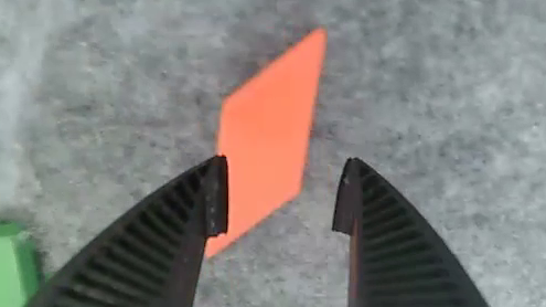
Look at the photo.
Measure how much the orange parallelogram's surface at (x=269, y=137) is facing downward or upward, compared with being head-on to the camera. 18 degrees down
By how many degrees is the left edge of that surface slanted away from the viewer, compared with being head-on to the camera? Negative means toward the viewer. -5
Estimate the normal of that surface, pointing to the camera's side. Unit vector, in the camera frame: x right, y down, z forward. (0.08, 0.33, -0.94)
